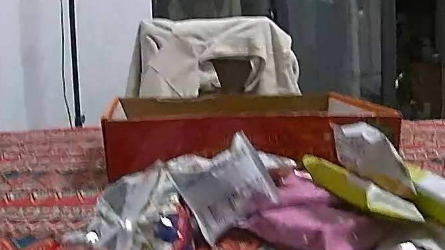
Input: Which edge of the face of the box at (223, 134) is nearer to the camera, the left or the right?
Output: Left
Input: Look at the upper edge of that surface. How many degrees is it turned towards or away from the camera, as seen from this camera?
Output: Towards by 12 degrees
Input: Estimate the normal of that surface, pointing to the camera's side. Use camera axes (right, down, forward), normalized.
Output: x=0.16, y=0.18, z=-0.97
